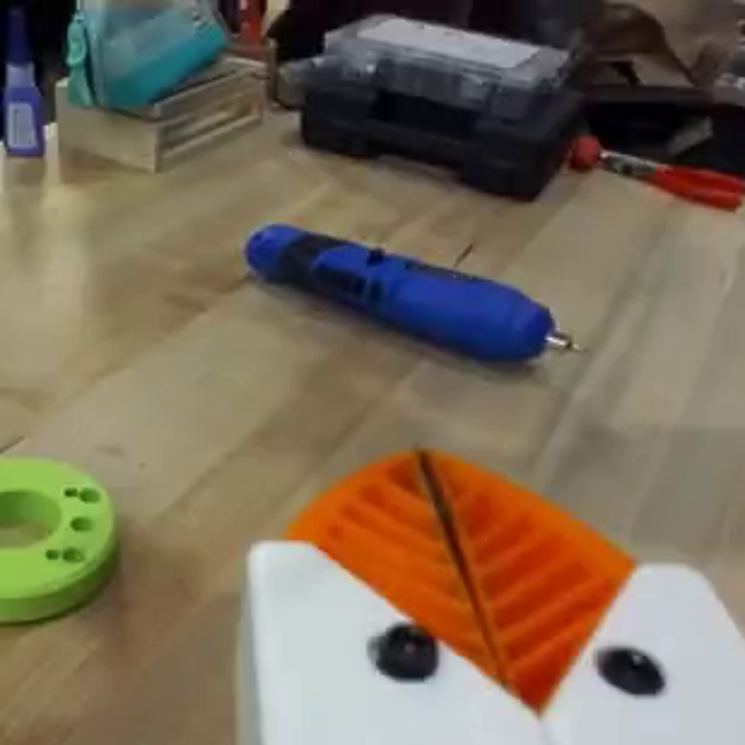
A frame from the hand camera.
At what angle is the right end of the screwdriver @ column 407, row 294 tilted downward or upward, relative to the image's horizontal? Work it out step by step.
Ends: right column 578, row 351; left column 247, row 241
Result: downward by 18°

